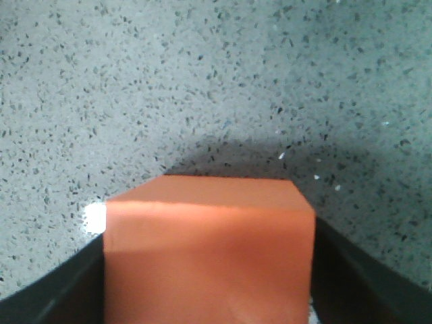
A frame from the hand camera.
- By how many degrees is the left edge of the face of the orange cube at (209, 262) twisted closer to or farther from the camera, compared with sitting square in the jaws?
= farther from the camera by 4°
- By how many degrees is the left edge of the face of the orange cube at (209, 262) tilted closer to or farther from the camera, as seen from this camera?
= farther from the camera by 6°
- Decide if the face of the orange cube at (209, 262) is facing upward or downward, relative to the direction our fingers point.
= upward
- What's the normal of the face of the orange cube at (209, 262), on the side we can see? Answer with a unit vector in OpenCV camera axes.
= (-0.07, 0.04, -1.00)
